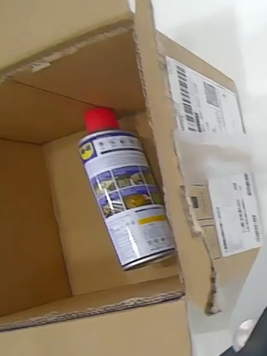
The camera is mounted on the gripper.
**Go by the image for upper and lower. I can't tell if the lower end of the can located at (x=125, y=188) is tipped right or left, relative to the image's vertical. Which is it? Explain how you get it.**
Ends: lower (x=154, y=262); upper (x=96, y=108)
Result: right

